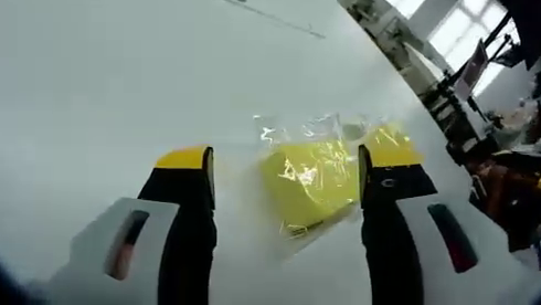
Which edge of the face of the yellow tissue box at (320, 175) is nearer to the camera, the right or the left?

left

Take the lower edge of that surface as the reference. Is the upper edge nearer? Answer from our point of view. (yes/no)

no

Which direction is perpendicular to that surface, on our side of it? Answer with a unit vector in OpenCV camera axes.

(0.51, -0.45, -0.73)

